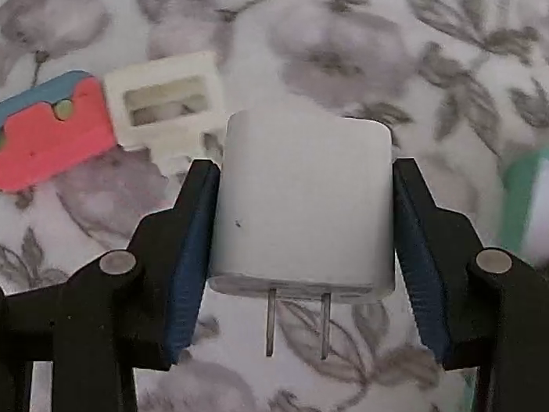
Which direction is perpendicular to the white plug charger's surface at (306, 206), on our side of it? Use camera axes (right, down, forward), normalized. [0.08, -0.34, -0.94]
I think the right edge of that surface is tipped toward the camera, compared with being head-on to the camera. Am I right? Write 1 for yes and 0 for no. 0
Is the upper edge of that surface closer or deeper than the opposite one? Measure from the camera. deeper
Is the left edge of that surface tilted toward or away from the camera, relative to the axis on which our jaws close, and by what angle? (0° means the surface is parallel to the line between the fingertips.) 6 degrees toward
